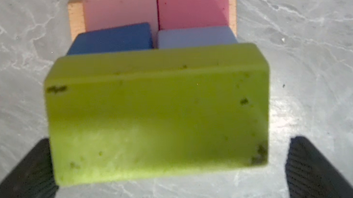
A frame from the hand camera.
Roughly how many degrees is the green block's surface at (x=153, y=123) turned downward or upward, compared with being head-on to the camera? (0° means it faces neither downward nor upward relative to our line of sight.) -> 34 degrees downward
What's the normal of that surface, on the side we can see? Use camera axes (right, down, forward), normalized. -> [0.06, 0.51, -0.86]
